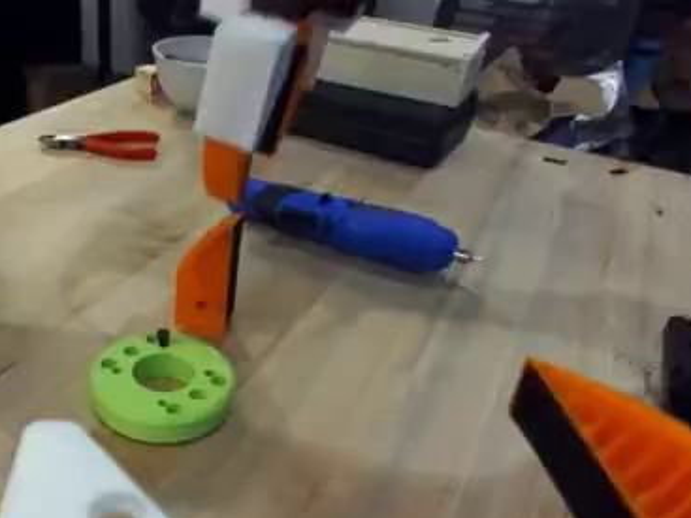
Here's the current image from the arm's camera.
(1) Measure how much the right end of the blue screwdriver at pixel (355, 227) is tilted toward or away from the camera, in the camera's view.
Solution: Toward the camera by 15 deg
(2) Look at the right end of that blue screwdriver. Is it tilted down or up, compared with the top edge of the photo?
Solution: Down
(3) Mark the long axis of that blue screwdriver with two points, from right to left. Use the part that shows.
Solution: (479, 263) and (237, 193)
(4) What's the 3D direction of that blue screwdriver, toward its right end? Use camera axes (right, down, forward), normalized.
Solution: [0.92, 0.30, -0.25]
